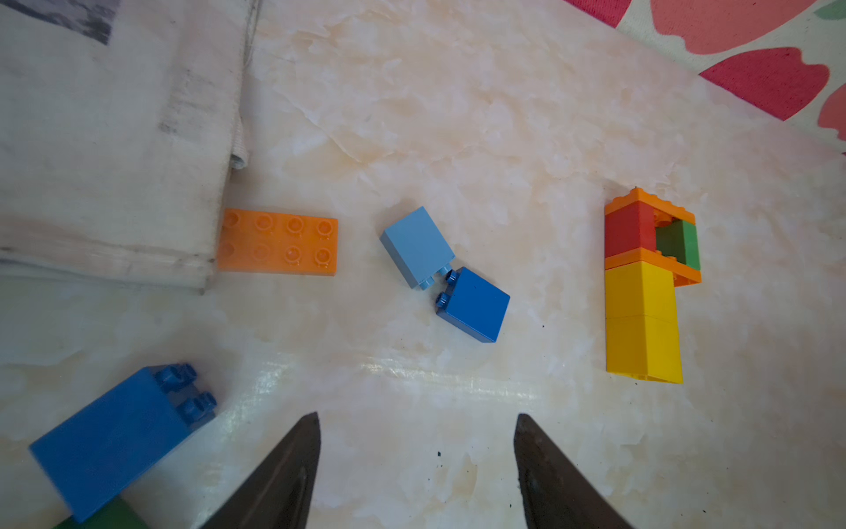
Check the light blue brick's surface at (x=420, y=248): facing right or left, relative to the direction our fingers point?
Right
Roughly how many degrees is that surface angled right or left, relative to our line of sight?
Right by 18 degrees
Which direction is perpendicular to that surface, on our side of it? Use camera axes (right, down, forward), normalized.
[0.30, -0.22, -0.93]
